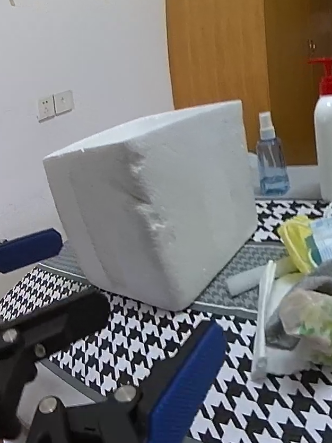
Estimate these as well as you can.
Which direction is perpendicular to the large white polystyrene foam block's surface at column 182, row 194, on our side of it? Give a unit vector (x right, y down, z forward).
(0.70, 0.06, -0.71)
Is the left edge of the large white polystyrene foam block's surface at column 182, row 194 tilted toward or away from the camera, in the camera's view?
toward the camera
